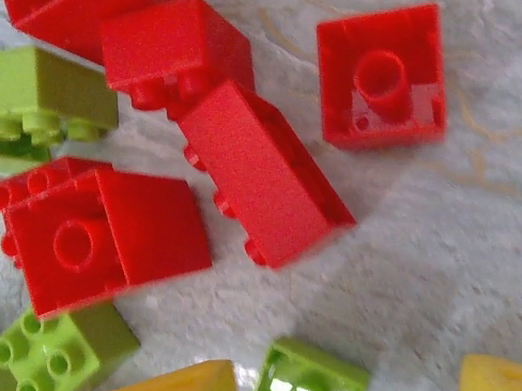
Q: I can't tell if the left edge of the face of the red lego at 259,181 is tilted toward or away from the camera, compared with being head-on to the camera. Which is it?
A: Away from the camera.
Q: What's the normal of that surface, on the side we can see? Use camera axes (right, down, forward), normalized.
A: (-0.40, -0.07, -0.91)
